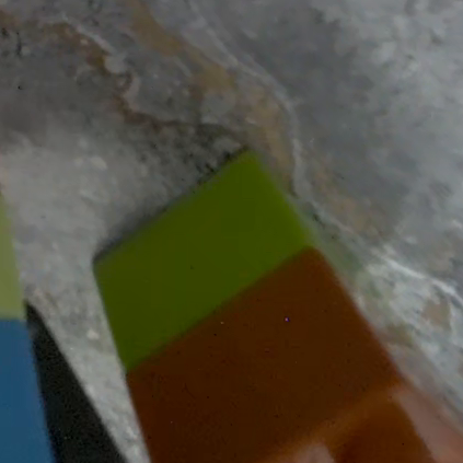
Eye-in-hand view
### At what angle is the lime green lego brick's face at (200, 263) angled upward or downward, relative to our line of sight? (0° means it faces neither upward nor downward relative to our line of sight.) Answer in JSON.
{"direction": "up", "degrees": 12}

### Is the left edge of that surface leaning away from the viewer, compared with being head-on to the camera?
Yes.

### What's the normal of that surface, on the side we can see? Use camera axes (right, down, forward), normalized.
[-0.31, -0.23, -0.92]

